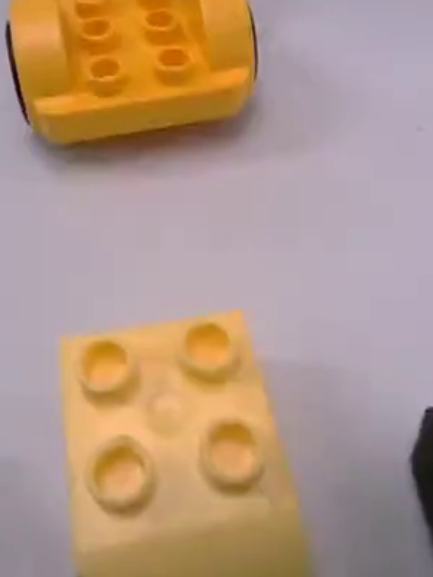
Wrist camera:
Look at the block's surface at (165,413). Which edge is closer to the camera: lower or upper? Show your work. Normal (right, down, forward): x=0.04, y=-0.53, z=-0.85
Result: the lower edge
